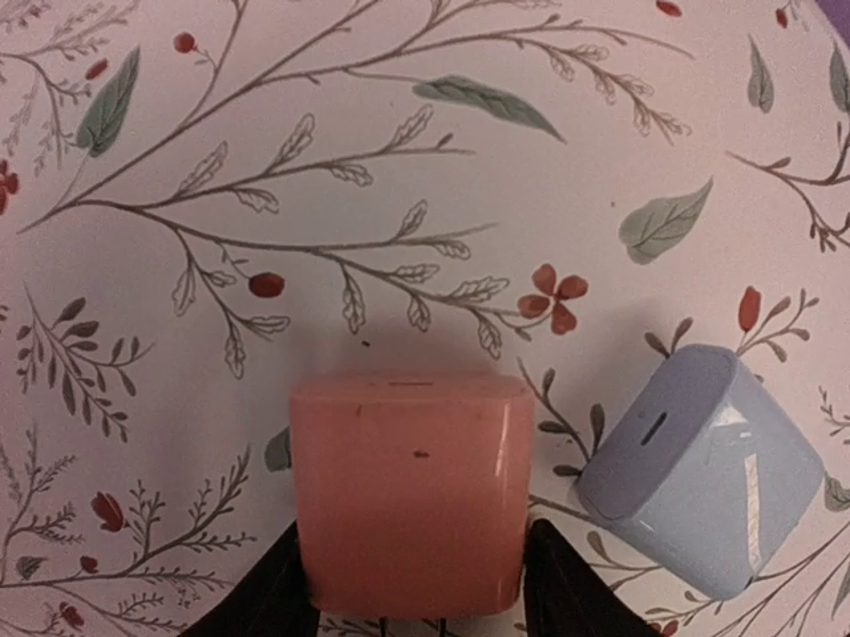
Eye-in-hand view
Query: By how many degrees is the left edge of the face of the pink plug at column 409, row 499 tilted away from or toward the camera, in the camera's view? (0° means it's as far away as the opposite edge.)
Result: away by 3 degrees
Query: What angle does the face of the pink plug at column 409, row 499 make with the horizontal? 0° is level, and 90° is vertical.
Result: 1 degree
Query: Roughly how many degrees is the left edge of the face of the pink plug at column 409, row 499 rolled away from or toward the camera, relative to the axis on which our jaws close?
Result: away by 1 degree
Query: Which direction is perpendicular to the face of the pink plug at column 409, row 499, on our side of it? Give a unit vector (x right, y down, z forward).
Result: (-0.02, 0.02, -1.00)
